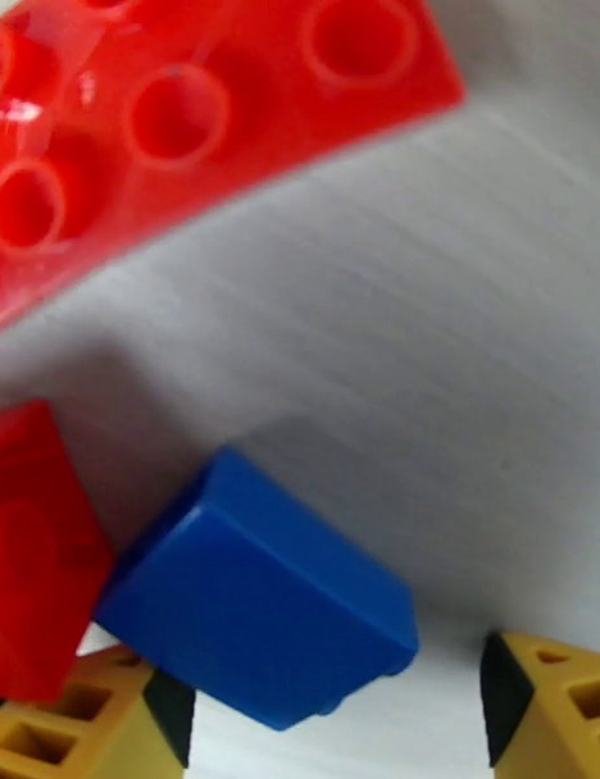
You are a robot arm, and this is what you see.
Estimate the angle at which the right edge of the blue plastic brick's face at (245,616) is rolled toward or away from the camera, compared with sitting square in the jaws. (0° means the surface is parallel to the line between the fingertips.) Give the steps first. Normal (right, down, forward): x=-0.07, y=0.31, z=-0.95
Line between the fingertips: x=1.00, y=-0.01, z=-0.09
Result: away by 1°
